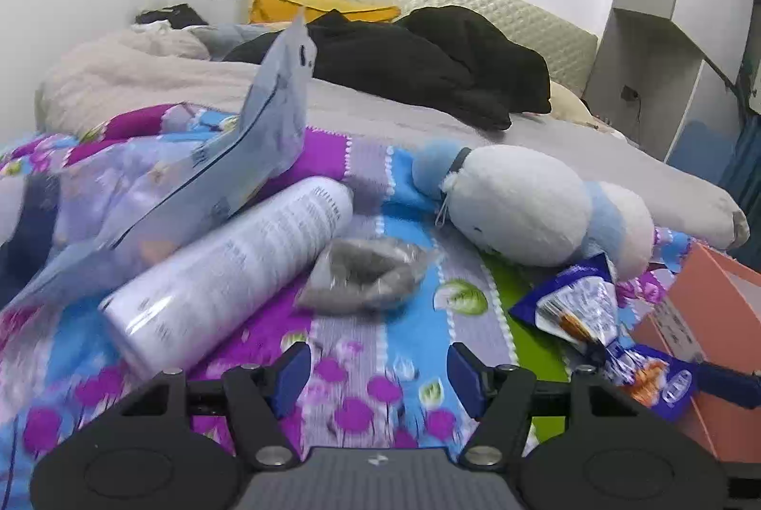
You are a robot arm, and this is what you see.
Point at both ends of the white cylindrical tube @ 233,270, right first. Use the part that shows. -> 347,186 and 126,360
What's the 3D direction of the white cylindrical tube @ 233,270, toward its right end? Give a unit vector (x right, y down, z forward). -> x=0.42, y=-0.49, z=0.76
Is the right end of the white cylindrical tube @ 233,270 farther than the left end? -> Yes.
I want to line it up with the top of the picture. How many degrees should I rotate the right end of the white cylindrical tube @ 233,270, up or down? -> Turn it 38 deg down.
